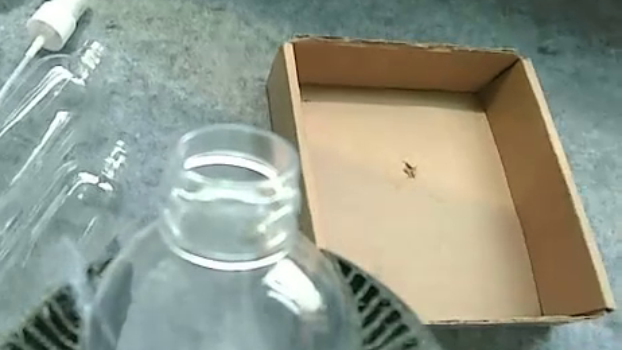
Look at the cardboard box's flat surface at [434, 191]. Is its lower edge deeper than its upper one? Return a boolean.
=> False
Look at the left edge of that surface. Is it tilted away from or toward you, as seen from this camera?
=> Toward me.
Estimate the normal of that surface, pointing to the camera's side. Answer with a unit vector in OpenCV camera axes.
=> (0.33, -0.40, -0.86)
